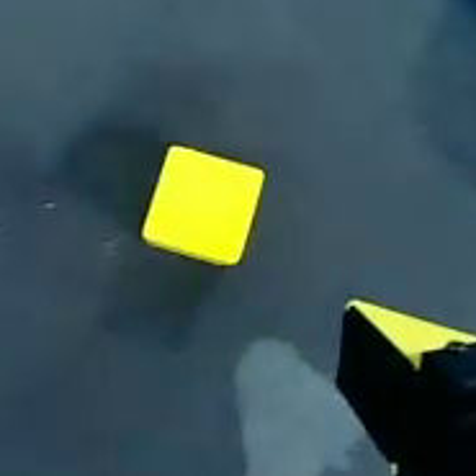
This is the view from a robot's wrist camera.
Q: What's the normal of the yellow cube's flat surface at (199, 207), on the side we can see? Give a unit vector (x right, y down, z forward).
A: x=0.16, y=-0.07, z=-0.99
